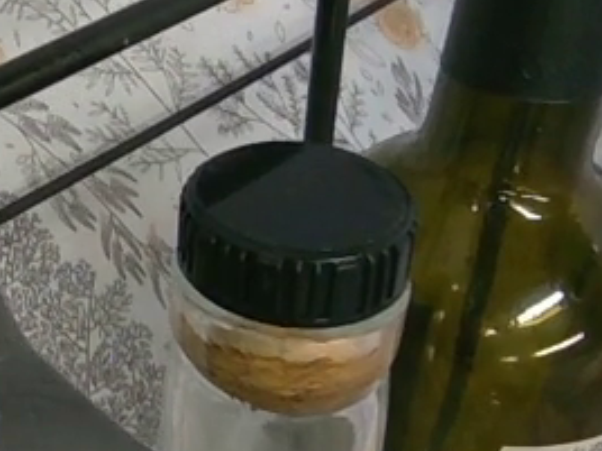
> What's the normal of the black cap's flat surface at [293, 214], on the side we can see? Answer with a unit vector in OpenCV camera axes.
[0.26, -0.72, -0.64]
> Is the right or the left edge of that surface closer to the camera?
the left edge
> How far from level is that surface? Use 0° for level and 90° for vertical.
34 degrees
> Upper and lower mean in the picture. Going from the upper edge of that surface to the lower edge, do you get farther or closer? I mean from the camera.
closer
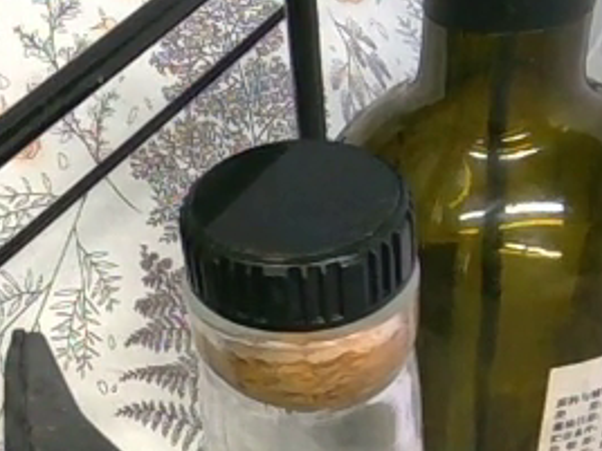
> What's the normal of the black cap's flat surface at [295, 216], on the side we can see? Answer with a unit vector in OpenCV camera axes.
[0.03, -0.74, -0.68]
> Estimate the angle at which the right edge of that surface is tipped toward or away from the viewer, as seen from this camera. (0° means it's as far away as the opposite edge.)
away from the viewer by 2 degrees
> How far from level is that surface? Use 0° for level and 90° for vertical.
37 degrees
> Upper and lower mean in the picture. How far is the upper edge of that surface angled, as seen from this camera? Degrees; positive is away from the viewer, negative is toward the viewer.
48
